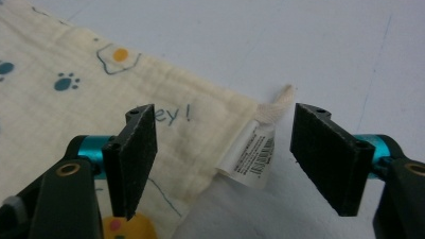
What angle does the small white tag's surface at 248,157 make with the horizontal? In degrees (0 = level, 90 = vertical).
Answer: 15°
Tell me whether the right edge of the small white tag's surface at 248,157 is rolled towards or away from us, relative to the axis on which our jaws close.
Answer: Towards us
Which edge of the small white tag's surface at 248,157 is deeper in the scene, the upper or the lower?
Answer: The upper edge
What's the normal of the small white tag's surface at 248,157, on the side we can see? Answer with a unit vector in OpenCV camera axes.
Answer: (-0.16, -0.62, -0.76)
